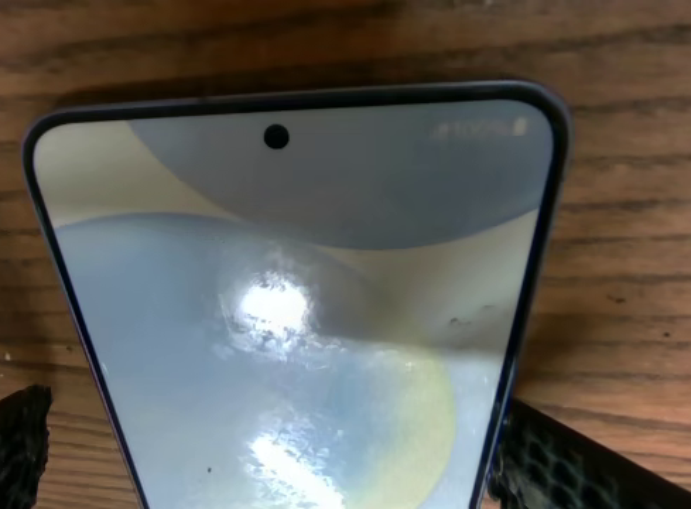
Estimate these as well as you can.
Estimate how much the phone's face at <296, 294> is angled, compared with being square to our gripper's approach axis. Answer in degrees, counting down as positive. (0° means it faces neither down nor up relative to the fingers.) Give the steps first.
Normal (right, down, forward): [0.06, 0.46, -0.88]
Fingers: [-0.14, -0.44, 0.89]
Result: 2
